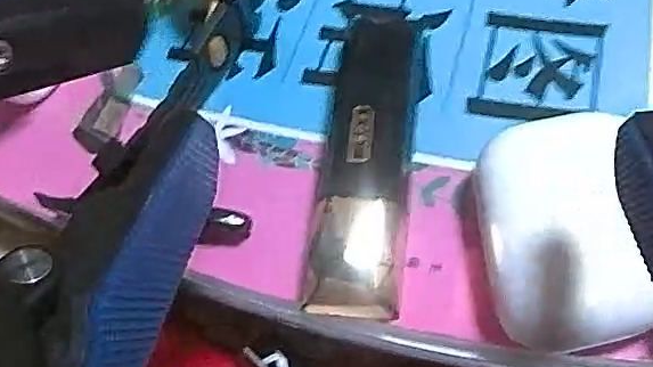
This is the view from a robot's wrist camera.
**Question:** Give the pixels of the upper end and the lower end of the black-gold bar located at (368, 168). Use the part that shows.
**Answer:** (389, 17) and (347, 317)

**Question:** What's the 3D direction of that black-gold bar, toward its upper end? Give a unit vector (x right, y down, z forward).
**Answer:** [0.16, -0.91, 0.37]

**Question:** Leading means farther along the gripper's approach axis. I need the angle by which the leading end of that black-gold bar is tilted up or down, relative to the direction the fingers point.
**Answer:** Up by 32°.

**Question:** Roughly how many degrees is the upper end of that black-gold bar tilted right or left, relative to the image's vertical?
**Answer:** Right by 8°.

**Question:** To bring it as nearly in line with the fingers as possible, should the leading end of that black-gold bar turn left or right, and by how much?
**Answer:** Turn it left by 6°.

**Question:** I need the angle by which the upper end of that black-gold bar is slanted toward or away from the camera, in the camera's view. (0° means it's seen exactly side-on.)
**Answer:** Away from the camera by 25°.

